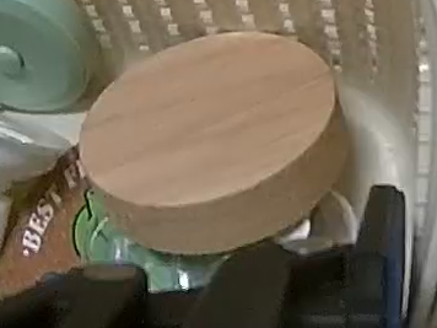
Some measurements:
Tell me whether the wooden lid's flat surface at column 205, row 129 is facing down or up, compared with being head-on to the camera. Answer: Up
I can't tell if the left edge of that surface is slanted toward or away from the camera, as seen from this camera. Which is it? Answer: Away
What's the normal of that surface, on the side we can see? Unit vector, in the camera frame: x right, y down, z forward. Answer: [-0.28, -0.68, -0.68]
